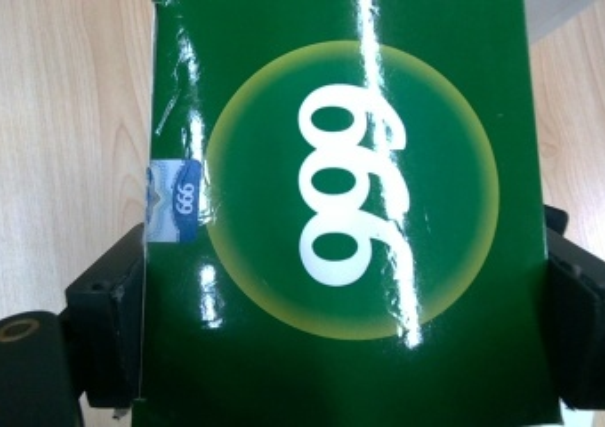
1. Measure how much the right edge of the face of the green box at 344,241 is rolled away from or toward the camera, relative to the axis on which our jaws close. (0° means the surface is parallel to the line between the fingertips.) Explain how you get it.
Normal (right, down, forward): x=0.01, y=-0.08, z=-1.00
Line between the fingertips: x=1.00, y=0.01, z=0.00
Result: 0°
